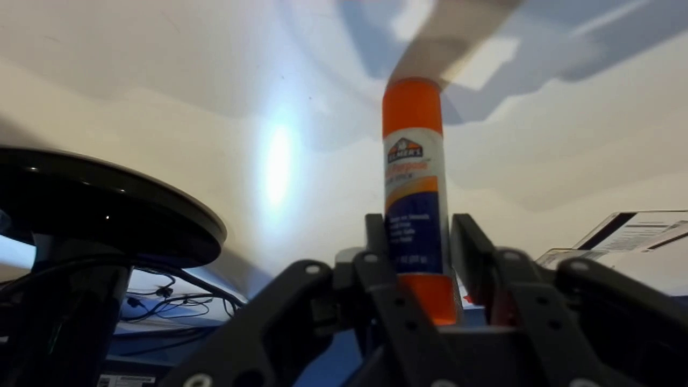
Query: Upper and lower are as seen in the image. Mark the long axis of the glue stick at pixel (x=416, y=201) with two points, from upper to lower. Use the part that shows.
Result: (x=404, y=79) and (x=428, y=324)
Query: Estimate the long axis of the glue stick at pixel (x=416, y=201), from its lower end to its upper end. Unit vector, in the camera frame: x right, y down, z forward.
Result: (-0.03, -0.94, 0.35)
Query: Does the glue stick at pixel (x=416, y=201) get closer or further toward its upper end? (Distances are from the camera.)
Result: Further
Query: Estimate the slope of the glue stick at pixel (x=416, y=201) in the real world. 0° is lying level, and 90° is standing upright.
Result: 81 degrees
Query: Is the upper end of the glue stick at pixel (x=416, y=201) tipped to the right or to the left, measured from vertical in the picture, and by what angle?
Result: 5 degrees to the left
